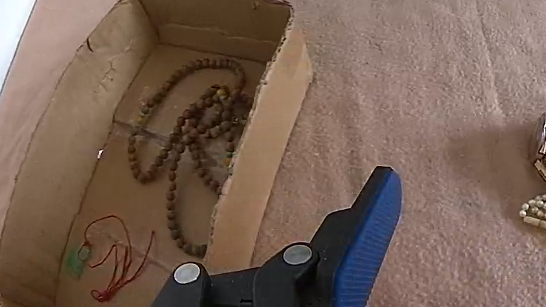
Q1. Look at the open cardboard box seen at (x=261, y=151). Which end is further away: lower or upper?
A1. upper

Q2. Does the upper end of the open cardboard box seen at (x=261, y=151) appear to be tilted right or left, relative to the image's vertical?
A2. right

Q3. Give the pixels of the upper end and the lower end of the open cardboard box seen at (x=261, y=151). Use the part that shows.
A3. (x=308, y=32) and (x=227, y=274)

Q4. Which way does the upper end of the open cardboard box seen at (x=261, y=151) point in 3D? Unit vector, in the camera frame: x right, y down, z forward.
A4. [0.33, -0.89, 0.31]

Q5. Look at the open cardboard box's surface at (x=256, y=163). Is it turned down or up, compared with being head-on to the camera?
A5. down

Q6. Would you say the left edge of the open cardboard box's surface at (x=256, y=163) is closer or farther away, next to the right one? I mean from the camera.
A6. closer

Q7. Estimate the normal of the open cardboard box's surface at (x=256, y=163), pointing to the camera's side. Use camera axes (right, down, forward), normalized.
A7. [0.92, 0.22, -0.33]

